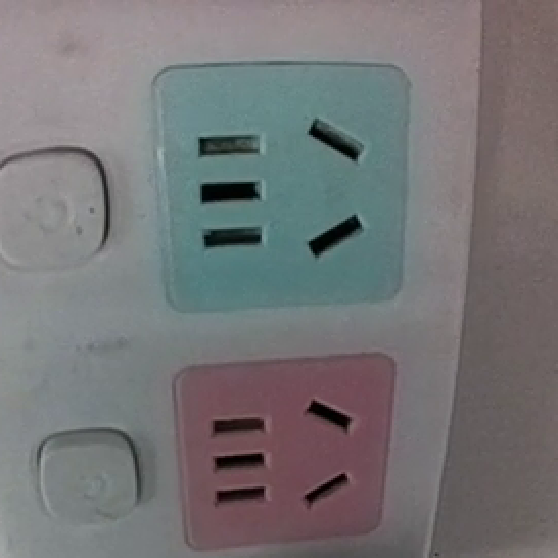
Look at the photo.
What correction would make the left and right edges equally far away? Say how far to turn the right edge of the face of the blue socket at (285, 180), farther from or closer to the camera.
Turn it 12 degrees closer to the camera.

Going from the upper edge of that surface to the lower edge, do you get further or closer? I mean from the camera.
Further.

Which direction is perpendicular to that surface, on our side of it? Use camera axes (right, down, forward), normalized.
(0.20, 0.28, -0.94)

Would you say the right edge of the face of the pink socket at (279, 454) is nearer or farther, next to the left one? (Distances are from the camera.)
Farther.

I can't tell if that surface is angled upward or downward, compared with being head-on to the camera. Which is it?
Down.

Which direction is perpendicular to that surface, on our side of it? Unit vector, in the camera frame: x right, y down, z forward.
(0.20, 0.27, -0.94)

